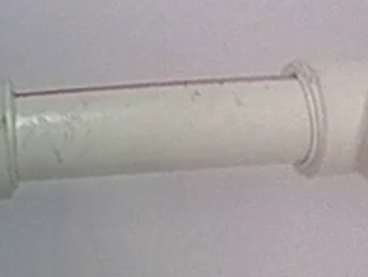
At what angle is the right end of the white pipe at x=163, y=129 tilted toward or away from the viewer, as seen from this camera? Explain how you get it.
Ends: right x=311, y=118; left x=14, y=143
Axis, left to right (right, down, forward): [0.94, -0.09, 0.33]
Result: Away by 18°
